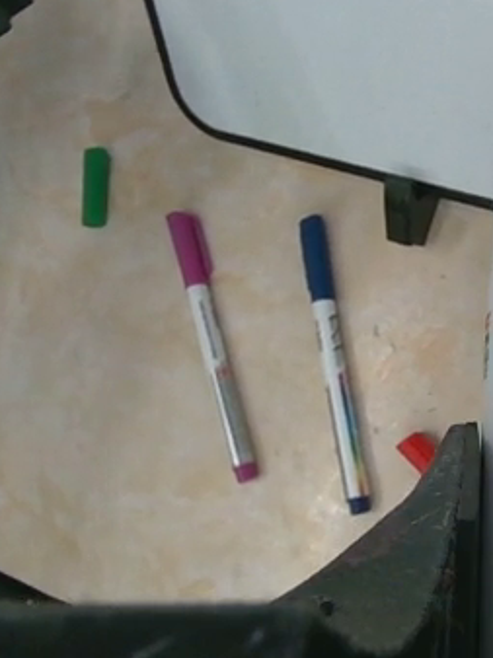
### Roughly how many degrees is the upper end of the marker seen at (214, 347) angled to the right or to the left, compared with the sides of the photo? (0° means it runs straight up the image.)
to the left by 14 deg

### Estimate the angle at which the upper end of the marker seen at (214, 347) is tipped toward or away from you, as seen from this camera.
away from me by 18 deg

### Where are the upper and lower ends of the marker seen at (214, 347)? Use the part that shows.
(179, 211) and (249, 481)

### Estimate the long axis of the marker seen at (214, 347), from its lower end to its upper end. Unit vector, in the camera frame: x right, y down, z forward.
(-0.24, -0.92, 0.31)

